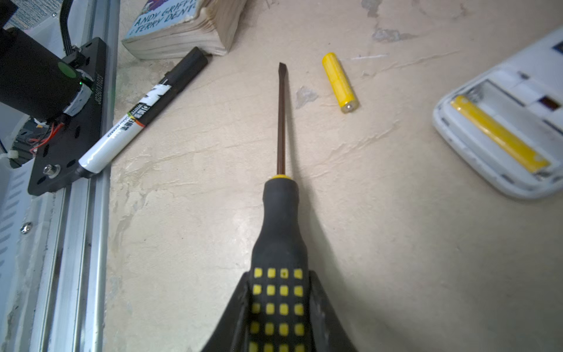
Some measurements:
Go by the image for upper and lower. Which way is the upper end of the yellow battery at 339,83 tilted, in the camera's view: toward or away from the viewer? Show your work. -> Ends: upper 327,54; lower 351,111
Axis, lower to upper (right, down, forward): [-0.19, -0.89, 0.41]
Result: Away.
